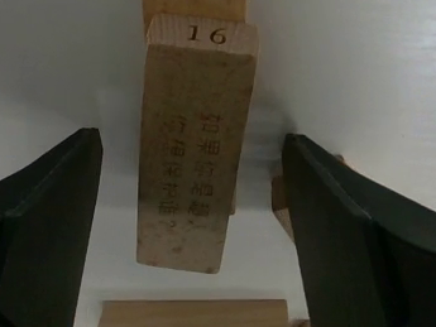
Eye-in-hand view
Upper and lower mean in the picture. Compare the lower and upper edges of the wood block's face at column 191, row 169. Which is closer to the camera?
The upper edge

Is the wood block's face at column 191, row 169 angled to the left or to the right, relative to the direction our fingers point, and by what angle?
5 degrees to the left

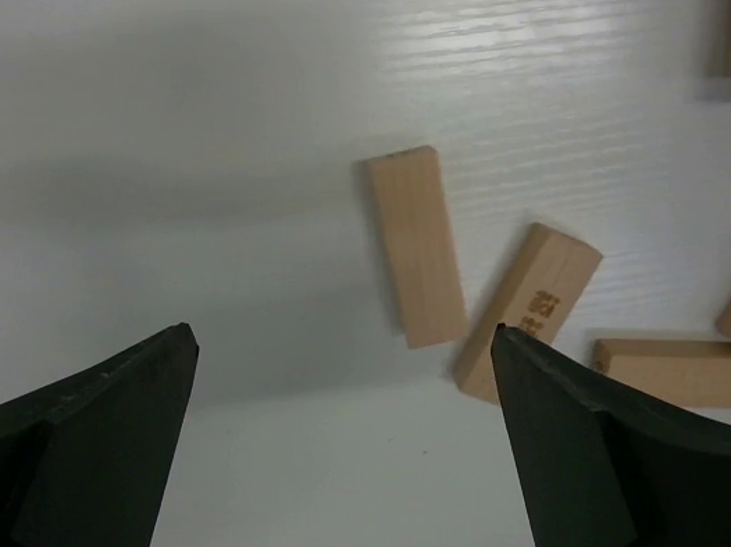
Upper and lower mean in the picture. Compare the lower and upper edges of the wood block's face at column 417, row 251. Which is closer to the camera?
The upper edge

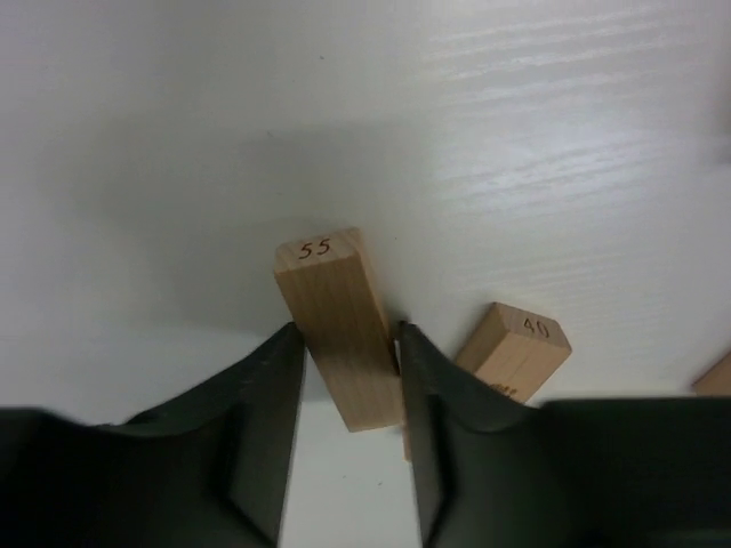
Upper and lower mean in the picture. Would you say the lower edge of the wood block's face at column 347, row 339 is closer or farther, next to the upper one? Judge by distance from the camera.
Farther

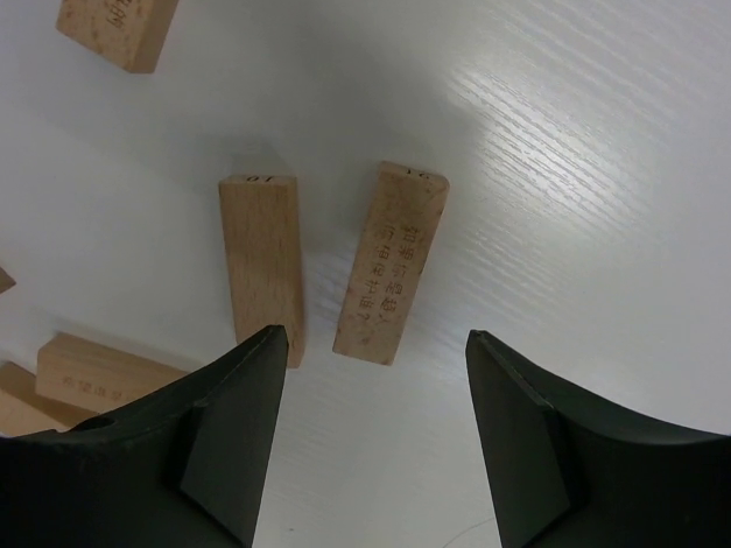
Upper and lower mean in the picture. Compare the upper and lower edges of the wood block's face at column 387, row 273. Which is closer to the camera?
The upper edge

